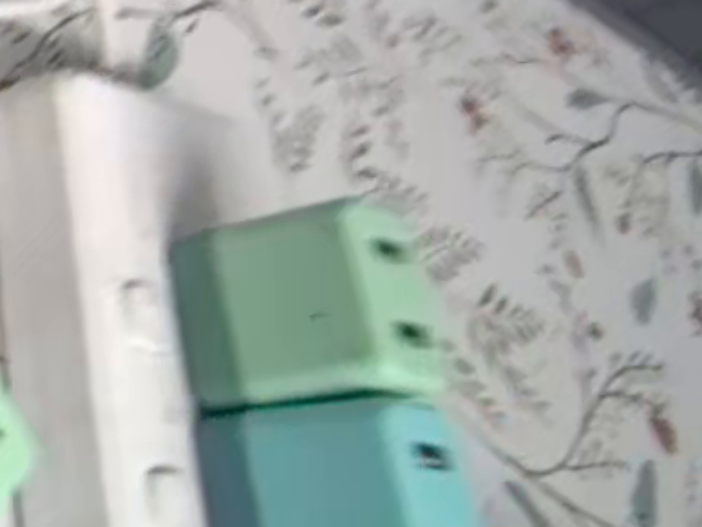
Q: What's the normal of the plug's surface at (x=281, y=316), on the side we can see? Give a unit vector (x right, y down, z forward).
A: x=-0.53, y=-0.13, z=-0.84
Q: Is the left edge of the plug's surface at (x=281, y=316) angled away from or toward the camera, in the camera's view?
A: Away.
